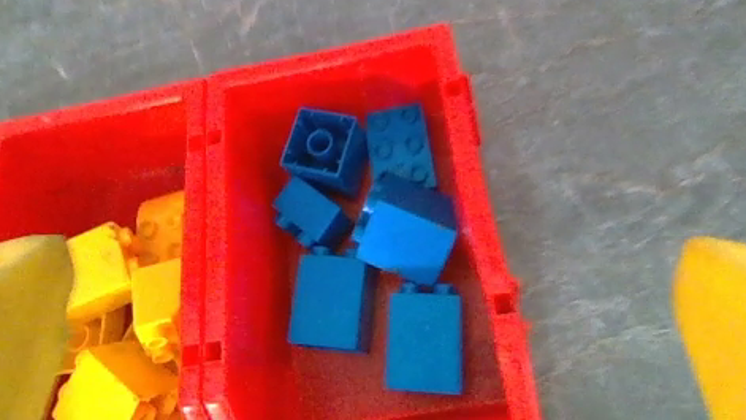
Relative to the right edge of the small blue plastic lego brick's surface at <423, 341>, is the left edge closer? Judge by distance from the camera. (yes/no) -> no
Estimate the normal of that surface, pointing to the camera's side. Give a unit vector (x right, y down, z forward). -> [-0.21, -0.27, -0.94]
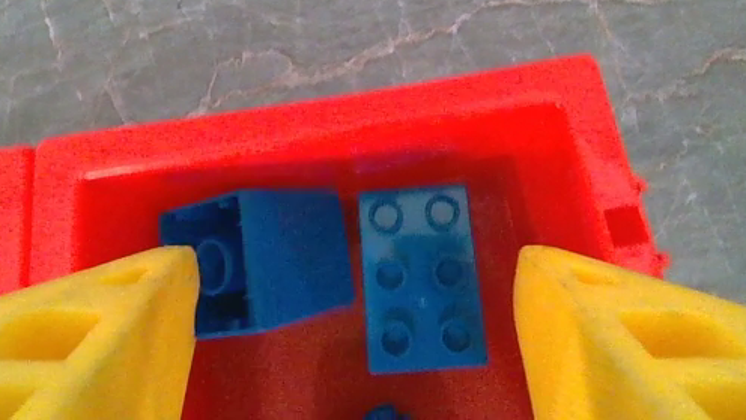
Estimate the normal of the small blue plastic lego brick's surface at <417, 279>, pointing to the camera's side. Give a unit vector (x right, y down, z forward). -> [-0.03, -0.06, -1.00]
